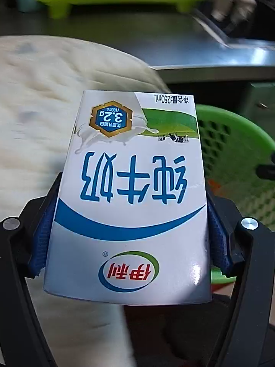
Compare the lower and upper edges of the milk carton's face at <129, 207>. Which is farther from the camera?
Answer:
upper
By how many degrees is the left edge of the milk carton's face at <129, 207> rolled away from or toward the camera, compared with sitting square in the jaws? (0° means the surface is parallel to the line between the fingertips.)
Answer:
0°
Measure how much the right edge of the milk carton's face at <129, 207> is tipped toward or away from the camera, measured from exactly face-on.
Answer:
away by 1°
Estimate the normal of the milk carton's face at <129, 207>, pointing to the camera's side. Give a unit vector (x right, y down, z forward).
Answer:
(0.04, -0.40, -0.91)
